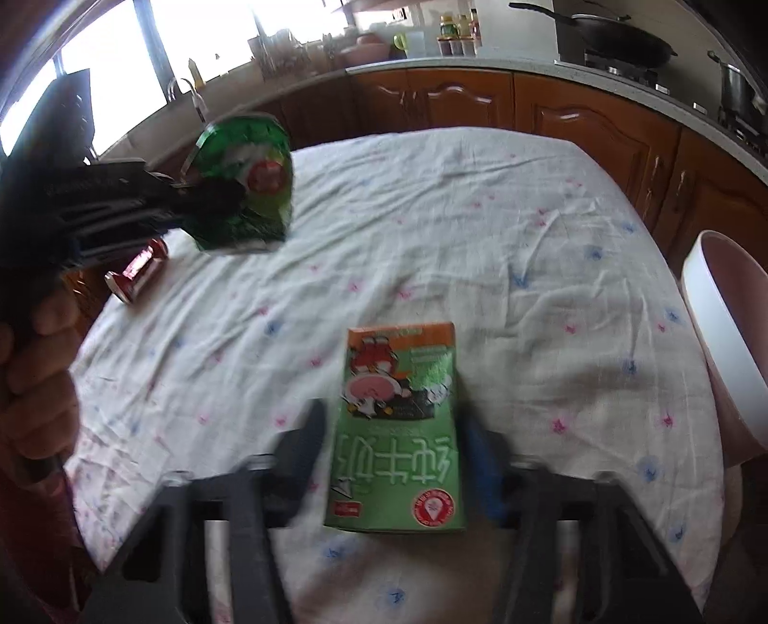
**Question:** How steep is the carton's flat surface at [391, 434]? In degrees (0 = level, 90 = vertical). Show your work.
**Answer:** Normal (right, down, forward): (-0.21, -0.58, -0.79)
Up: (-0.20, -0.63, -0.75)
Result: 4 deg.

